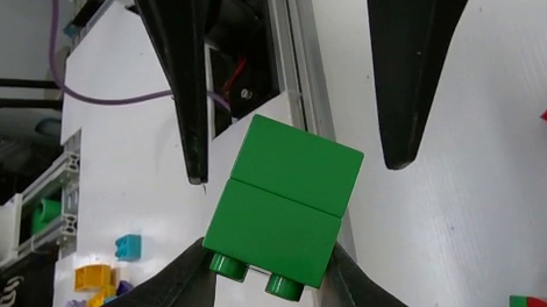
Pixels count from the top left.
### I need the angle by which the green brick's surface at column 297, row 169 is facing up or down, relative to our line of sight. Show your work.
Normal (right, down, forward): x=0.03, y=-0.29, z=-0.96
Result: 15° up

